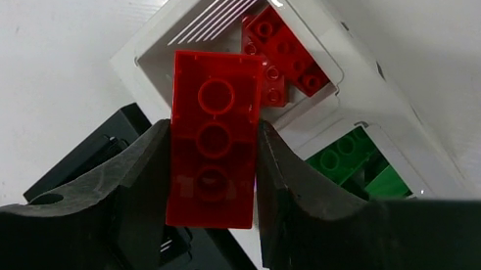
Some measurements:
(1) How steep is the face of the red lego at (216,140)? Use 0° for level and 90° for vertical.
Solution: 21°
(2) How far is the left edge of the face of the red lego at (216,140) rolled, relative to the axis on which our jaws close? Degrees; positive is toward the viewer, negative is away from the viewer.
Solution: 0
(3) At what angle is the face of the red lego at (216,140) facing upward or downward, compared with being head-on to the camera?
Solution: Down by 10°
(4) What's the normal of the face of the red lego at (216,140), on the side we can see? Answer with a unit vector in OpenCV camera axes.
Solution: x=0.03, y=0.17, z=-0.99
